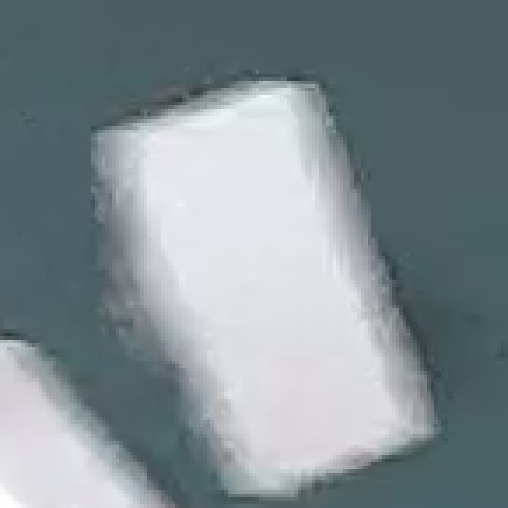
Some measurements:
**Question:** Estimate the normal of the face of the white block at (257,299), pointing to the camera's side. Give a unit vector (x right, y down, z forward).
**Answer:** x=0.26, y=0.01, z=-0.97

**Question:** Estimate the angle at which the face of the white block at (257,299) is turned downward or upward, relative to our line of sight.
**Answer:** Down by 2 deg.

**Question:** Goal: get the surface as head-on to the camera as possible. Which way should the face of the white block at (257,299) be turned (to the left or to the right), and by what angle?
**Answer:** Turn it left by 15 deg.

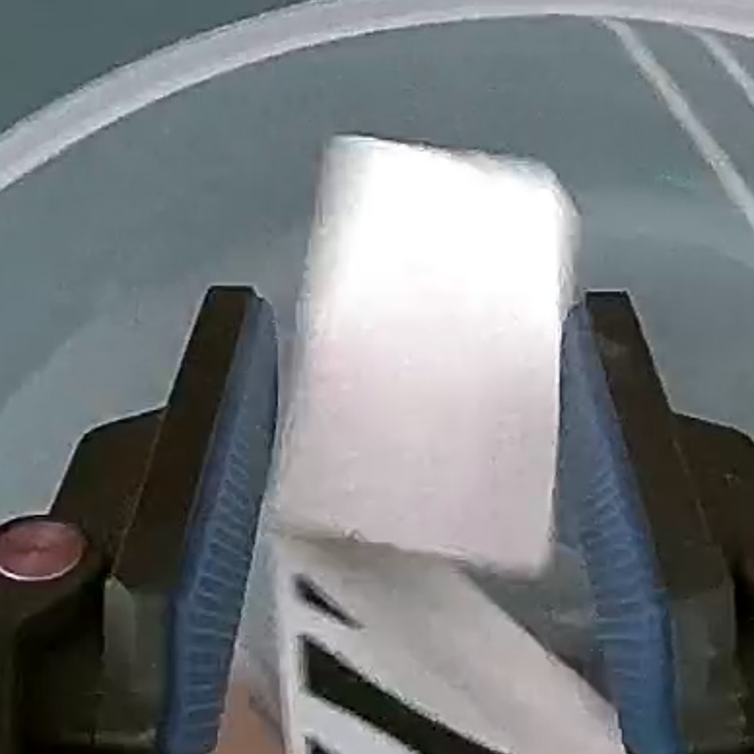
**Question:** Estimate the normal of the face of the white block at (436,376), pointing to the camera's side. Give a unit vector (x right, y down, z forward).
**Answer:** x=-0.01, y=-0.15, z=-0.99

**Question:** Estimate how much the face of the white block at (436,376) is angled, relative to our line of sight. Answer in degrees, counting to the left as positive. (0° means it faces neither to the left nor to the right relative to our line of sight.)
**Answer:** -2

